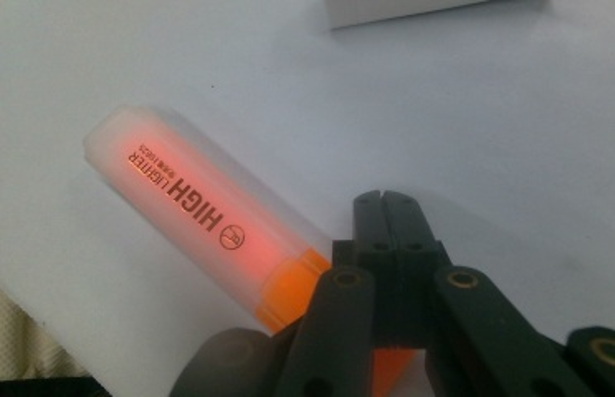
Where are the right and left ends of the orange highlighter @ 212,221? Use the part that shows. 307,308 and 102,120
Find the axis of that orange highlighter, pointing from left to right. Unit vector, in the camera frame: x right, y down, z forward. x=0.73, y=0.61, z=-0.31
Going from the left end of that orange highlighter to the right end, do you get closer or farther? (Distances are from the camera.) Closer
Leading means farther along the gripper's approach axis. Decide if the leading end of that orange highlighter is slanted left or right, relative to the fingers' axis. Left
